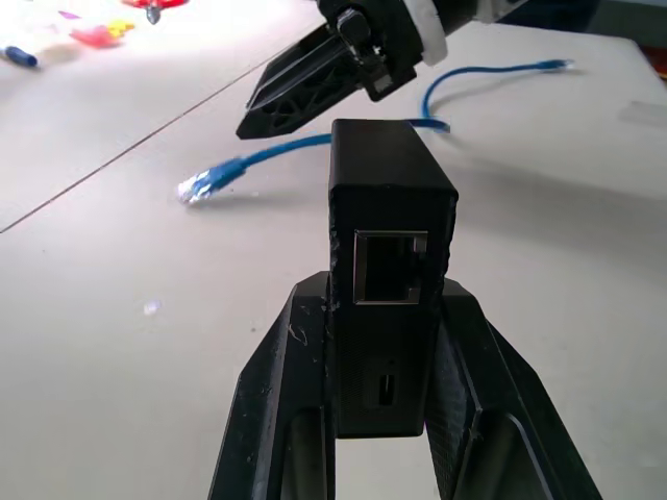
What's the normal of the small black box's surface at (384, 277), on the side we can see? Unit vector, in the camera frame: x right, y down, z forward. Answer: (0.02, 0.28, -0.96)
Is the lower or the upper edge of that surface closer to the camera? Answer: the upper edge
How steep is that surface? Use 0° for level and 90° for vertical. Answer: 63 deg
